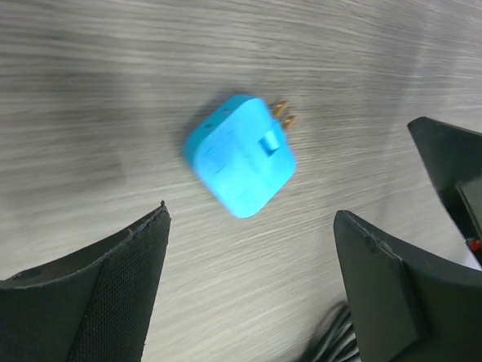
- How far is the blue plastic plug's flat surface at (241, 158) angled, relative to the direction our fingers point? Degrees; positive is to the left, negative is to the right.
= -39
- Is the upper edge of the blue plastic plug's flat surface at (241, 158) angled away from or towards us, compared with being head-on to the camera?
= Towards.
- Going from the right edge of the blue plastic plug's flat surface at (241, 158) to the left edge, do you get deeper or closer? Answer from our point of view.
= Closer.
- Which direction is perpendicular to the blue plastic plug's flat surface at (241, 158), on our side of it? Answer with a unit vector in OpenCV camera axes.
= (0.55, 0.33, -0.77)
